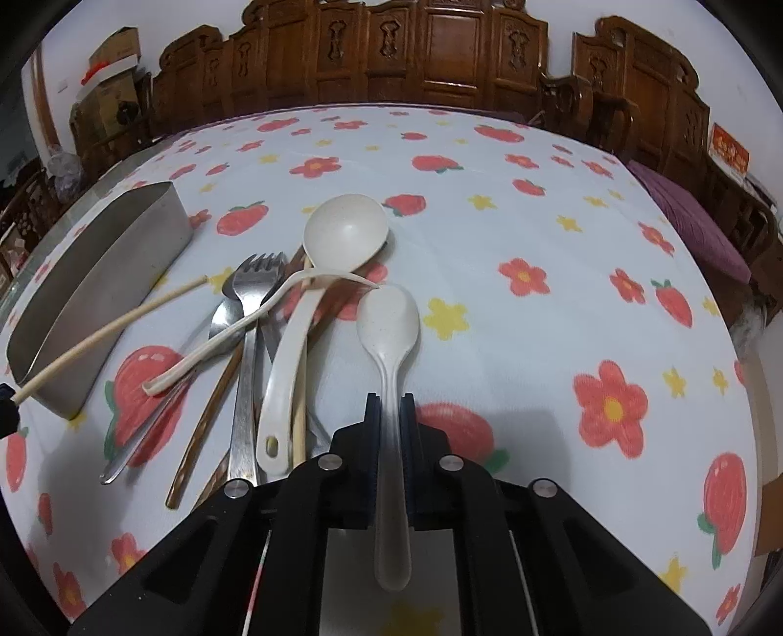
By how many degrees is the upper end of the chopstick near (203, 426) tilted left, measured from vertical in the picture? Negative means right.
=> -24
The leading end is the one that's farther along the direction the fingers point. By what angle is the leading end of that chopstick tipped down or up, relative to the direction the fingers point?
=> up by 41 degrees
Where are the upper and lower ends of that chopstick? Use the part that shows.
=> (244, 345) and (170, 508)
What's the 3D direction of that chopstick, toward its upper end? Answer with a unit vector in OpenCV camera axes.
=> x=0.28, y=-0.77, z=0.57
